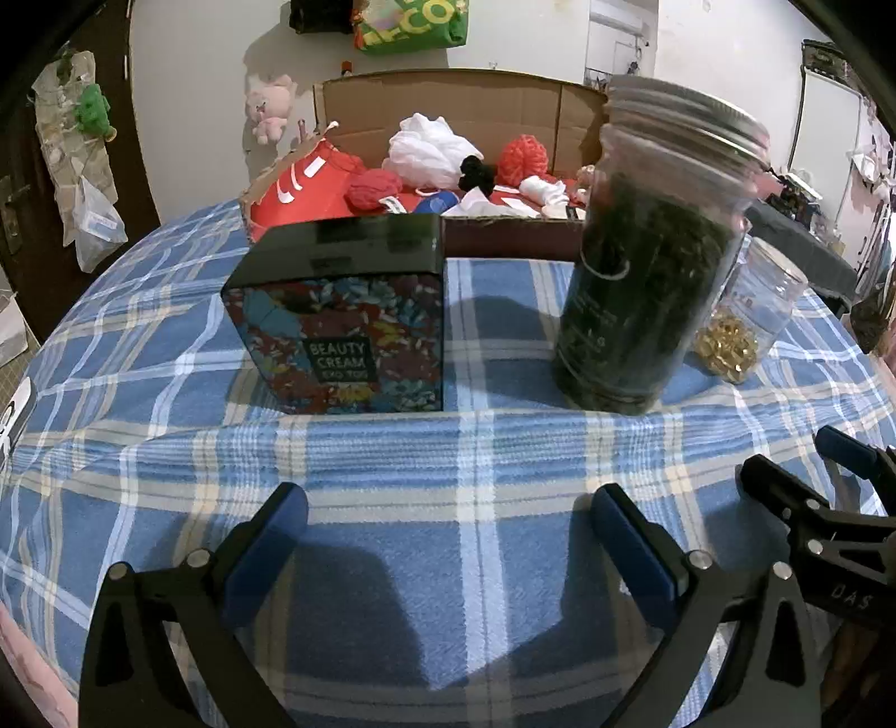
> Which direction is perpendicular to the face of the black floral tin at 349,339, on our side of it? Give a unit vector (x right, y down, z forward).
(0.01, 0.73, -0.69)
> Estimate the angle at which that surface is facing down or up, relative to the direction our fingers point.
36 deg down
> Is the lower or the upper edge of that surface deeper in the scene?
the lower edge
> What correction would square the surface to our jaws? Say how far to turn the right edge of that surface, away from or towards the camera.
turn it 1 deg towards the camera
